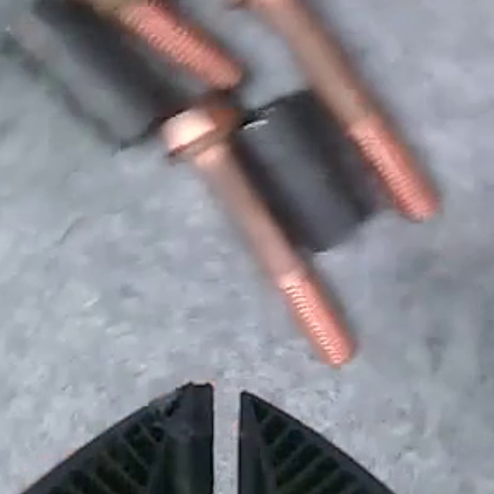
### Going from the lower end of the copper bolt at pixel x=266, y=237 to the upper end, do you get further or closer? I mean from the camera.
closer

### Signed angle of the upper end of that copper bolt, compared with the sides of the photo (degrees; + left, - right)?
34

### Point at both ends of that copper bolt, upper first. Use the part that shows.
x=181, y=111 and x=349, y=360

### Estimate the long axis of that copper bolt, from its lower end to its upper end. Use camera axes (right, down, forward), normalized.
(-0.54, -0.78, -0.32)

